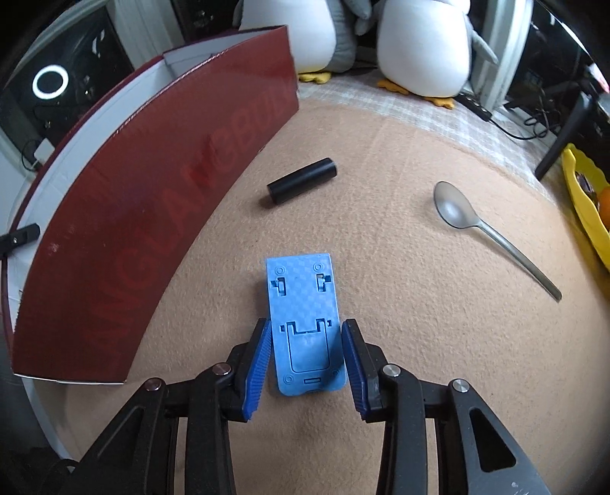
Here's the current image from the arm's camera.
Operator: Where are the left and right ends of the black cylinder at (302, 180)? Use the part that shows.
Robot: (270, 196) and (335, 165)
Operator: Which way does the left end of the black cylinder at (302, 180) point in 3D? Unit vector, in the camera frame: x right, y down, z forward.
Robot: x=-0.86, y=0.49, z=-0.14
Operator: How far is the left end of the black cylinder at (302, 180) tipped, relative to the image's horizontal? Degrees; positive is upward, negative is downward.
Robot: -26
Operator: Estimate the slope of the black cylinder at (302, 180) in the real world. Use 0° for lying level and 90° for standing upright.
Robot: 1°
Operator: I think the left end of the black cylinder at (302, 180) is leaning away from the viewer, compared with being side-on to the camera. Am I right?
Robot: No
